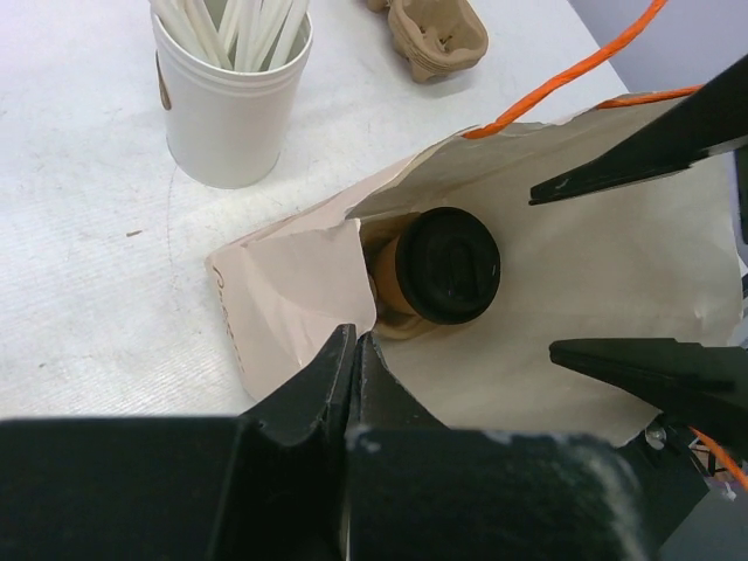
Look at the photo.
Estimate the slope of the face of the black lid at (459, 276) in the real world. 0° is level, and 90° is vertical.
16 degrees

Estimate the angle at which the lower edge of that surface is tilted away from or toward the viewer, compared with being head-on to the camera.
5 degrees toward the viewer

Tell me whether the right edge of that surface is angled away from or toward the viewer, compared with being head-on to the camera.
away from the viewer

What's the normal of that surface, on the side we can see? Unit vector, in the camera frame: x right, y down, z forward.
(0.20, -0.07, -0.98)

